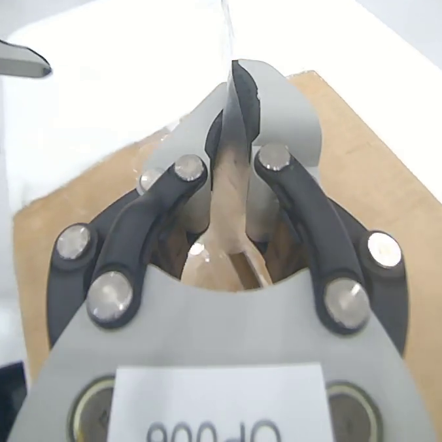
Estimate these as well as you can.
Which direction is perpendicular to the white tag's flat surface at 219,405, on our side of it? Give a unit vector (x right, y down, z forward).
(-0.01, -0.56, -0.83)
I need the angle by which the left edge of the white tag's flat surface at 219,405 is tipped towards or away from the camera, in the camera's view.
Away from the camera by 1°.
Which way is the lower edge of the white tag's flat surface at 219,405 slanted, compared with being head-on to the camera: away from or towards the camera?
Towards the camera.
